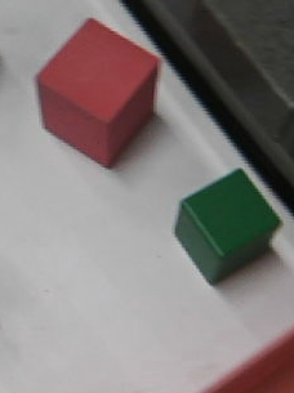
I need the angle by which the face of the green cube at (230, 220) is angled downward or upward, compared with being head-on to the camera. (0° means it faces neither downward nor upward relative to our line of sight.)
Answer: Upward by 24 degrees.
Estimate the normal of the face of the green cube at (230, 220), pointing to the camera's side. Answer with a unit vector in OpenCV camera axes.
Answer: [0.04, -0.44, -0.90]
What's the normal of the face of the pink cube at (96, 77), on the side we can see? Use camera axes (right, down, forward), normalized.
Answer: [0.07, -0.43, -0.90]
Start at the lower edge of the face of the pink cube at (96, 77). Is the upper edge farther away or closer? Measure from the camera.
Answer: Farther away.
